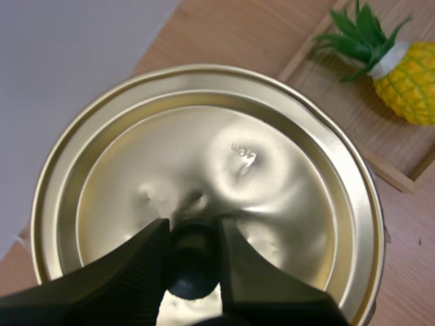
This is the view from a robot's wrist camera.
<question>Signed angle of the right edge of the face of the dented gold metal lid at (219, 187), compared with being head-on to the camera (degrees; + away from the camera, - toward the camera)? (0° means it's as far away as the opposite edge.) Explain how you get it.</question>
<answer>Normal (right, down, forward): x=-0.10, y=0.03, z=-0.99
Result: -5</answer>
